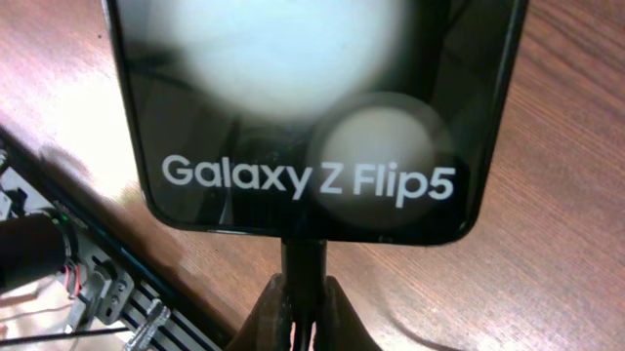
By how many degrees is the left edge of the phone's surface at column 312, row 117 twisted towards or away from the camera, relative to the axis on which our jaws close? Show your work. Normal (right, down, forward): (-0.09, 0.36, -0.93)
Line between the fingertips: (1.00, 0.01, 0.00)
Result: away by 5°
